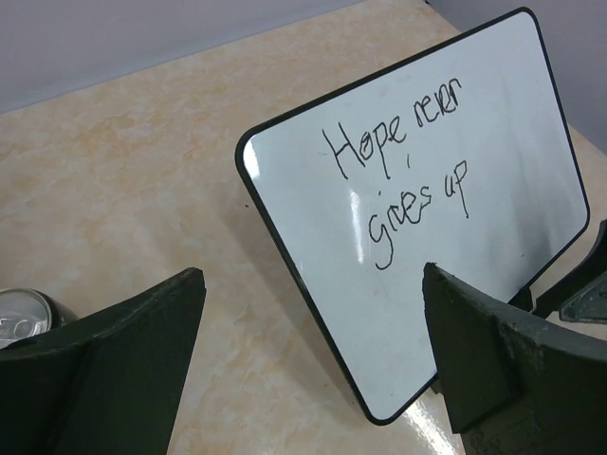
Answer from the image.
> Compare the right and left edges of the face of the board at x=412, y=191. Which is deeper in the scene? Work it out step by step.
Normal (right, down, forward): (0.44, 0.03, -0.90)
Result: Right.
